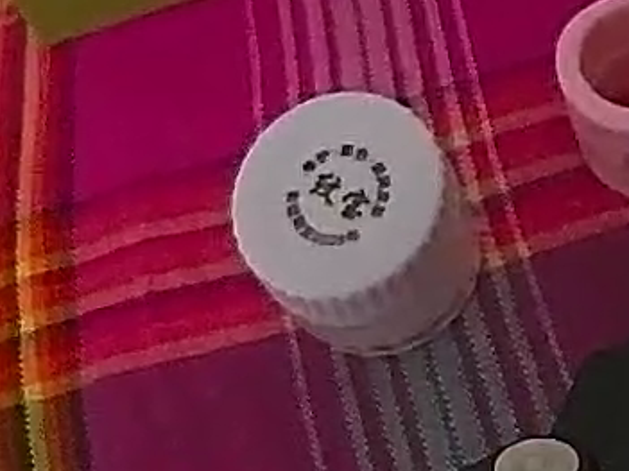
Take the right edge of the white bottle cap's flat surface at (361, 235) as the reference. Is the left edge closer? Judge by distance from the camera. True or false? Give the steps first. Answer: Normal (right, down, forward): x=-0.35, y=-0.42, z=-0.84
Result: False
